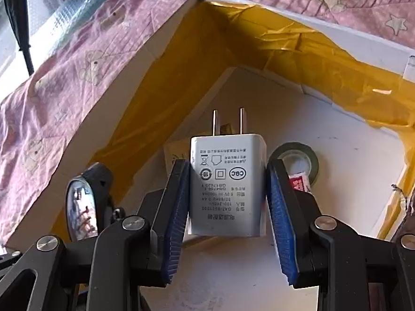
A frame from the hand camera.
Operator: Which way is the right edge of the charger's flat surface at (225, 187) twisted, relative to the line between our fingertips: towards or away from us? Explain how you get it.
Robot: Normal (right, down, forward): (-0.33, -0.19, -0.92)
Line between the fingertips: (1.00, 0.01, -0.06)
Result: Towards
